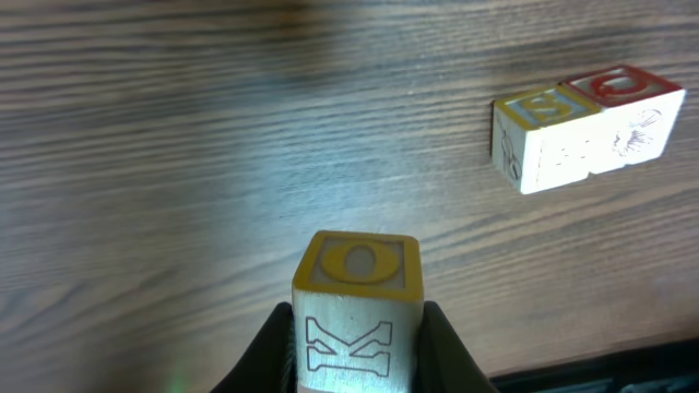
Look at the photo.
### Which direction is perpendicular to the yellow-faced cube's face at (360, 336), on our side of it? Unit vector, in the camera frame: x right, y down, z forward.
[-0.08, 0.27, -0.96]

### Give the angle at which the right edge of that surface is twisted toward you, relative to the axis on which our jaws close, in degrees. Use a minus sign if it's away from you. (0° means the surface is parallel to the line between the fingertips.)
5

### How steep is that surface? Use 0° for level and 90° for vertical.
25 deg.

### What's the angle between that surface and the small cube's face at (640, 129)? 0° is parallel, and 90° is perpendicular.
25 deg.

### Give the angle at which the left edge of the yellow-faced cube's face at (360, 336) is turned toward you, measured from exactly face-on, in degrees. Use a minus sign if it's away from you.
-4

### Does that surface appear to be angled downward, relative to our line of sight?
Yes.

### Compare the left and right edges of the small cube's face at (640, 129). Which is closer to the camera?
The left edge.

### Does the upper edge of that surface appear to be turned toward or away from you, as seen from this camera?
Toward me.

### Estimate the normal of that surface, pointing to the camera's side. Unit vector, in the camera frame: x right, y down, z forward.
[0.16, 0.60, -0.79]

